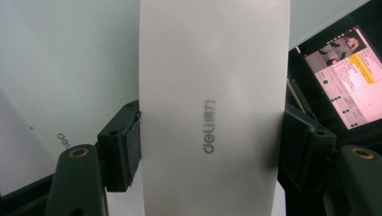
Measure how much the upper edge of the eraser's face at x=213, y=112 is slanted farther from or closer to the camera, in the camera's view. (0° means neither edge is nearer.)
Closer to the camera by 5°

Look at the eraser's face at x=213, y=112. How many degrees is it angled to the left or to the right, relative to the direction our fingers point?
To the left by 2°

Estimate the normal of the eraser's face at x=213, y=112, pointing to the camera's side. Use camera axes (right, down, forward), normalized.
(-0.02, 0.07, -1.00)

